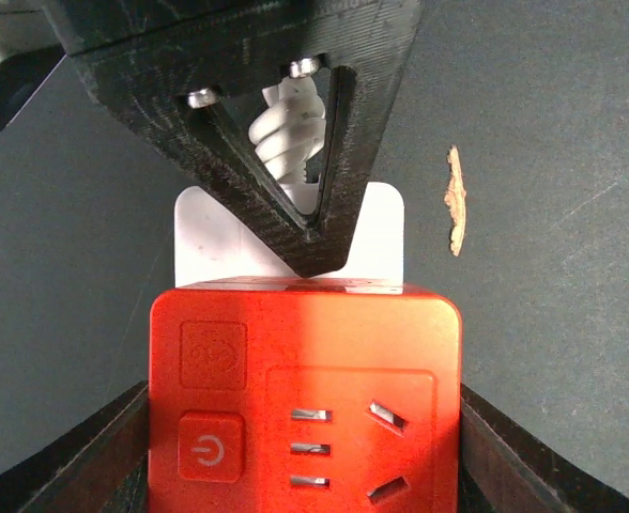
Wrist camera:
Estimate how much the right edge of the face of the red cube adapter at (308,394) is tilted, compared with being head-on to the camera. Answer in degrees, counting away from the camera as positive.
-4

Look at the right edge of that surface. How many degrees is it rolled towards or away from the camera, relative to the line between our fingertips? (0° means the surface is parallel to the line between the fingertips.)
Towards the camera by 4 deg.

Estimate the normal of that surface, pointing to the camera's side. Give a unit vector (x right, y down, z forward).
[-0.05, 0.00, -1.00]

